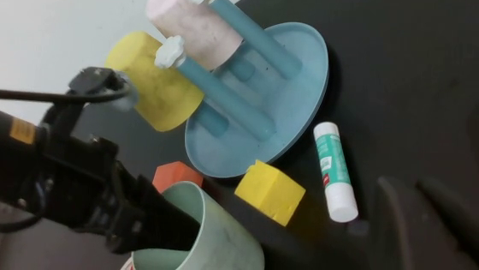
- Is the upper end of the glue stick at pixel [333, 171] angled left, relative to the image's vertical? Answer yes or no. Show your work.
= Ends: upper [323, 122]; lower [344, 222]
Result: yes
